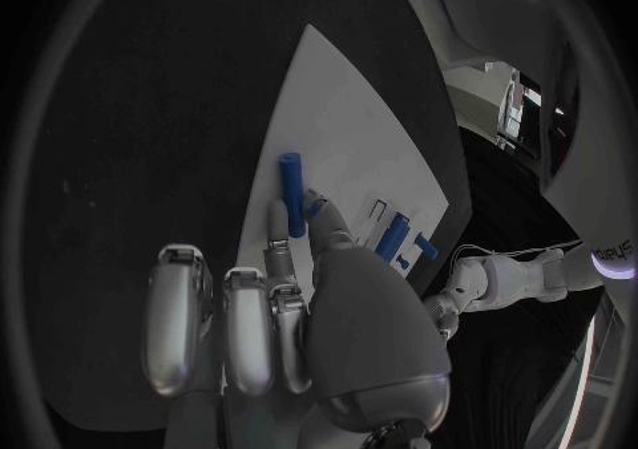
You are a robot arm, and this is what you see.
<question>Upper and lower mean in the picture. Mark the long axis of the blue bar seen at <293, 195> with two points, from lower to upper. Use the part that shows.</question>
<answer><298, 237> and <288, 153></answer>
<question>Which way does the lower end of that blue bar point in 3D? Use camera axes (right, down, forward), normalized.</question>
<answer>x=0.03, y=0.76, z=0.65</answer>
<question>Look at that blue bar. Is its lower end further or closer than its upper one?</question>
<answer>further</answer>
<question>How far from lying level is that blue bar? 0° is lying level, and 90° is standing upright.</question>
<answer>4 degrees</answer>
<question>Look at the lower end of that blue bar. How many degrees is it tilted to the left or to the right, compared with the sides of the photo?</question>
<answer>6 degrees to the right</answer>
